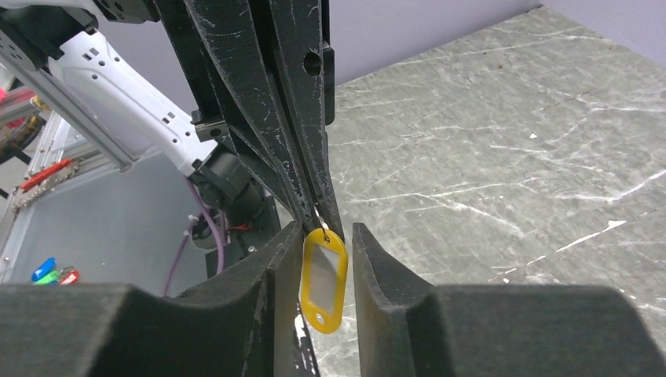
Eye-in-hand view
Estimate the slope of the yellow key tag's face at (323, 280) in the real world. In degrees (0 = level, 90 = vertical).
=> 46 deg.
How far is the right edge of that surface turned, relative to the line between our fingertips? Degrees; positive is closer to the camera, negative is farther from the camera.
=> 29
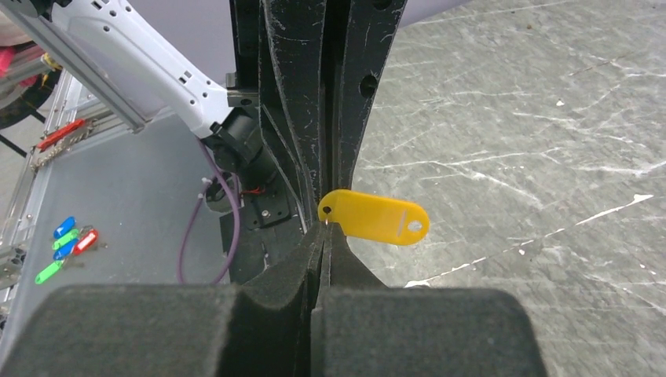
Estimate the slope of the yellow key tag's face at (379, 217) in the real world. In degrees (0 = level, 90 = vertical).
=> 59 deg.
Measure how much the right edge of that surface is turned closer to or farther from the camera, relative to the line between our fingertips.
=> 3 deg farther.
